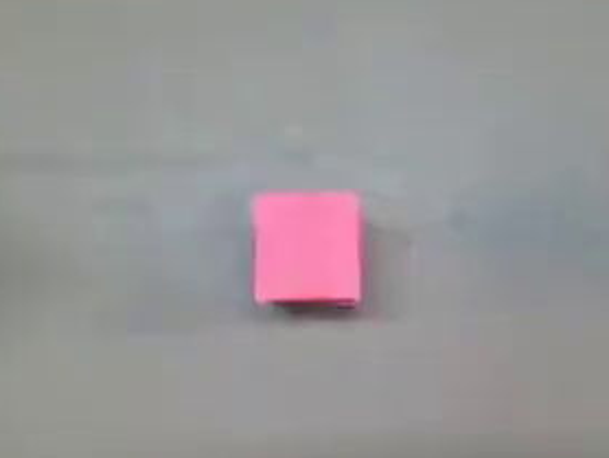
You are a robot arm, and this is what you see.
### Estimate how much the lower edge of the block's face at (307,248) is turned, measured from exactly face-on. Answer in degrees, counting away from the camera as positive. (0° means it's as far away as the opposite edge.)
-2

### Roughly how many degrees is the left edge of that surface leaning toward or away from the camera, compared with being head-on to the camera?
4° away

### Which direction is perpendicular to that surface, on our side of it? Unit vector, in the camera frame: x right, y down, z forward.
(-0.07, -0.06, -1.00)

